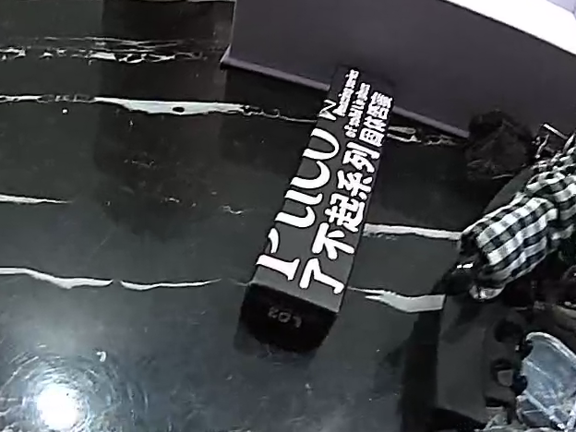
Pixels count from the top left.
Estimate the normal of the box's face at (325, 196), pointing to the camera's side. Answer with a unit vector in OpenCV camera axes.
x=0.18, y=-0.65, z=-0.74
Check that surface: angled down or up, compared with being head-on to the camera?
up
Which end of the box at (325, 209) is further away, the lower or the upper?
upper
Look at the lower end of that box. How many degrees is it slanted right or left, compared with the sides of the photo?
left by 18°
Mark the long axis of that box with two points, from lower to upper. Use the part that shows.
(277, 344) and (367, 72)
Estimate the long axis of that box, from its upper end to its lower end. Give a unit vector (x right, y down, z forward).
x=-0.28, y=0.70, z=-0.66
